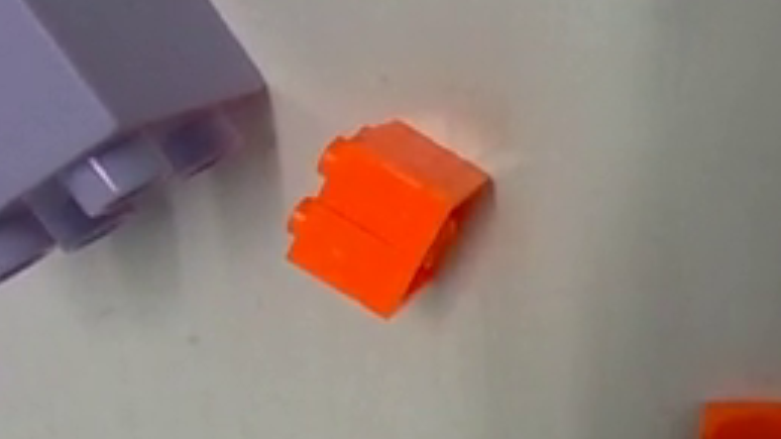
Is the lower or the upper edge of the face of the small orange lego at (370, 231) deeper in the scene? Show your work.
Normal (right, down, forward): x=-0.34, y=0.14, z=-0.93
Result: The lower edge
